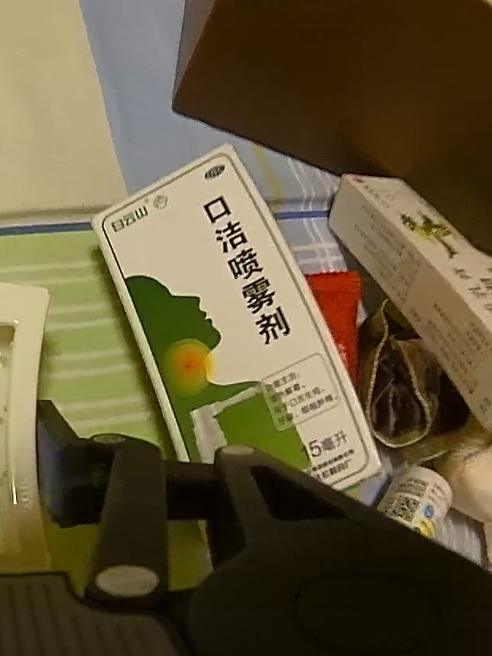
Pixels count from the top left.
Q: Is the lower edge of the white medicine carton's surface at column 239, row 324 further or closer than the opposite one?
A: Closer
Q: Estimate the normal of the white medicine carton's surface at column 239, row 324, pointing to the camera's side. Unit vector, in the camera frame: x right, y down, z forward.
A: (-0.13, -0.20, -0.97)
